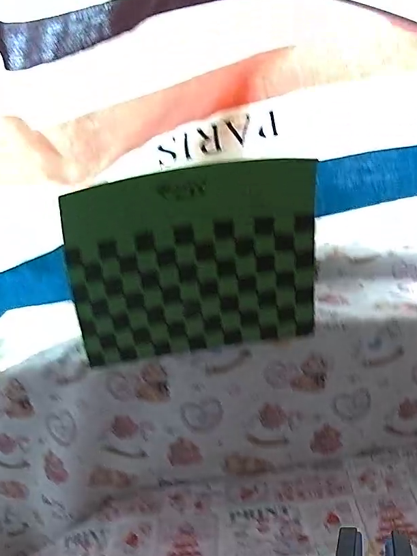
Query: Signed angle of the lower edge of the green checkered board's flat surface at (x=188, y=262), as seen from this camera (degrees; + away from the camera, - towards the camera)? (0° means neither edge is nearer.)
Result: 14
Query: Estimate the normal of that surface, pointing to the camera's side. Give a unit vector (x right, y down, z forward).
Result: (-0.02, 0.28, -0.96)
